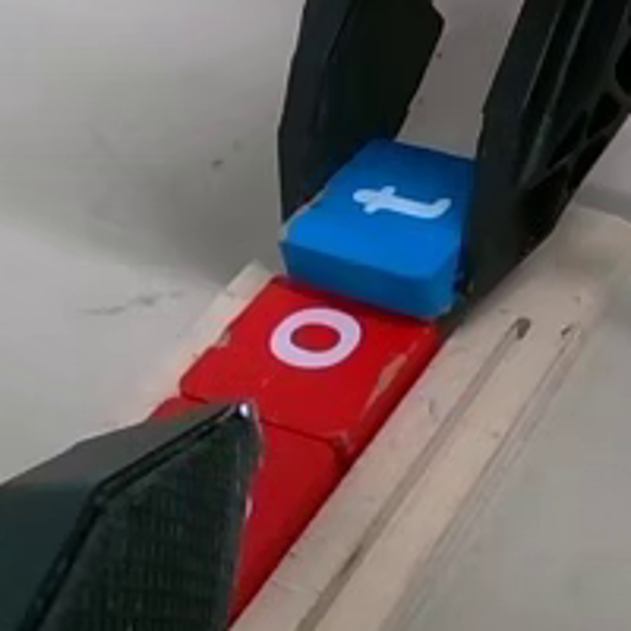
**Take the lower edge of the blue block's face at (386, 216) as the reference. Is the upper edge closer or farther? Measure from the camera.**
Farther

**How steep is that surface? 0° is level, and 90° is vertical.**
1°

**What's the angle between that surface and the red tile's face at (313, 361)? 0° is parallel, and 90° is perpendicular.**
2°

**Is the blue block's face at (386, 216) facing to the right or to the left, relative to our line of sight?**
To the left

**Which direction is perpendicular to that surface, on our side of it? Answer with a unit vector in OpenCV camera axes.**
[-0.18, -0.74, -0.65]

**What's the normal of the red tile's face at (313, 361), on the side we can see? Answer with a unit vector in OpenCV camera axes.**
[-0.16, -0.73, -0.66]

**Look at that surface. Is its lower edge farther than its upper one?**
No

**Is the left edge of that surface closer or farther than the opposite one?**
Farther

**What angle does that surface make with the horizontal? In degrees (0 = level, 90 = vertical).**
2°

